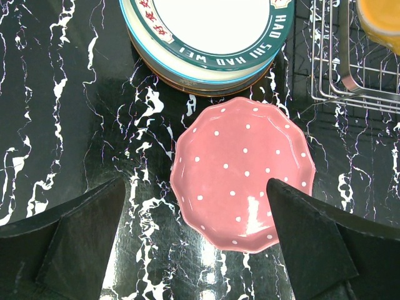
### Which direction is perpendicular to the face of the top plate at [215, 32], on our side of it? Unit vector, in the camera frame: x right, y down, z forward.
x=0.22, y=-0.20, z=-0.95

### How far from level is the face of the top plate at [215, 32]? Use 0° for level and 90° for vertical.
6 degrees

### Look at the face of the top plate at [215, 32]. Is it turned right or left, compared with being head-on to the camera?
right

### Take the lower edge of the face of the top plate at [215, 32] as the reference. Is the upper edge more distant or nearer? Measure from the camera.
more distant

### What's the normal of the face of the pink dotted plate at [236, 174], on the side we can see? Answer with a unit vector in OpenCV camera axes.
x=0.23, y=-0.09, z=-0.97

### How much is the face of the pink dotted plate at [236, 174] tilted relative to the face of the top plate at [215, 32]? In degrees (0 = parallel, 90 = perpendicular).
6 degrees

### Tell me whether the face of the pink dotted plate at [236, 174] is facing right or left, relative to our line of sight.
right

